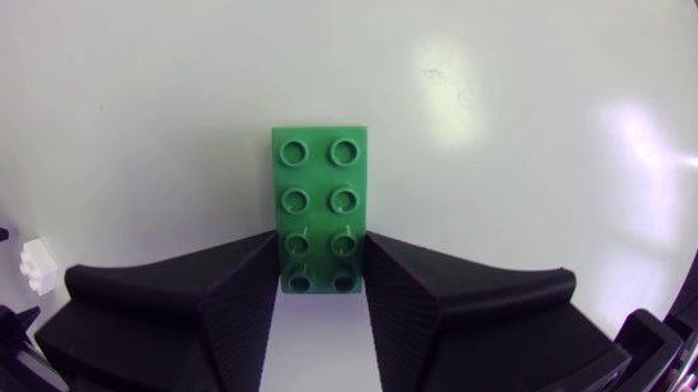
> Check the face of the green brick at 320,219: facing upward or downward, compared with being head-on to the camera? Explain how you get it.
Normal (right, down, forward): (0.06, 0.20, -0.98)
Result: down
